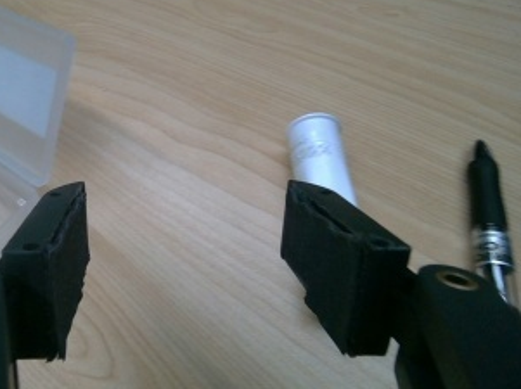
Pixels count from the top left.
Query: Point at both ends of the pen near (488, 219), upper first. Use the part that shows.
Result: (479, 140) and (499, 303)
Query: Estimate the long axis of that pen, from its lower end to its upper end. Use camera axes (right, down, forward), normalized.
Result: [0.21, -0.80, 0.57]
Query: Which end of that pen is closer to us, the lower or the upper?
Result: the lower end
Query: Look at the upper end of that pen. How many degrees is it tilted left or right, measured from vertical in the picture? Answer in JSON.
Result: {"direction": "left", "degrees": 7}
